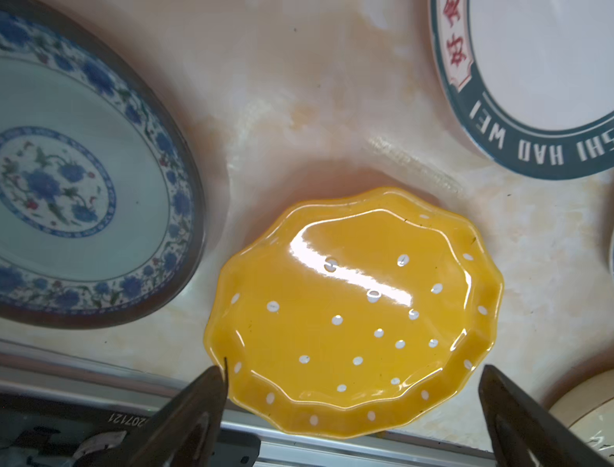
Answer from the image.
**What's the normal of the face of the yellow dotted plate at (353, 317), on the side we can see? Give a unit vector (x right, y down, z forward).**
x=-0.02, y=0.44, z=-0.90

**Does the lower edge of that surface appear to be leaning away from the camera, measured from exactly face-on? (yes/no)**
yes

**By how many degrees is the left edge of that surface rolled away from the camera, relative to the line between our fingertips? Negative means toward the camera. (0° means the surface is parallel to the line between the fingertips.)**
-7

